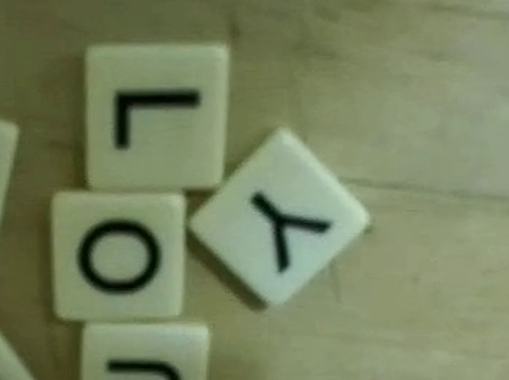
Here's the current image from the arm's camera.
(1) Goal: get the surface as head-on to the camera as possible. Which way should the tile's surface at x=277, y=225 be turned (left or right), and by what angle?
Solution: turn it 9° left
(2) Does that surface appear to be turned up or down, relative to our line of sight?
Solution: down
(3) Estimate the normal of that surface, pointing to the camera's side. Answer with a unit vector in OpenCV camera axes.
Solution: (0.13, 0.18, -0.98)
